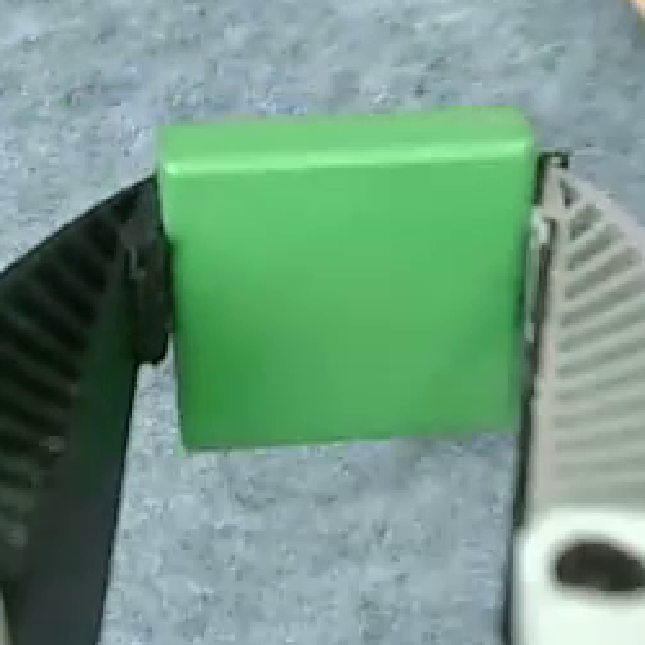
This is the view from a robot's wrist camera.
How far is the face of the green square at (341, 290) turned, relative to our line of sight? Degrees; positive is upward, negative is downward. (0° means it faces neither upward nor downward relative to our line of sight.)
-35

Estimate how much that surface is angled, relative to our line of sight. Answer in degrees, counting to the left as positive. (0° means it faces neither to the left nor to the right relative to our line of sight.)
-5

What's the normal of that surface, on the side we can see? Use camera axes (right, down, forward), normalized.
x=0.05, y=0.59, z=-0.80

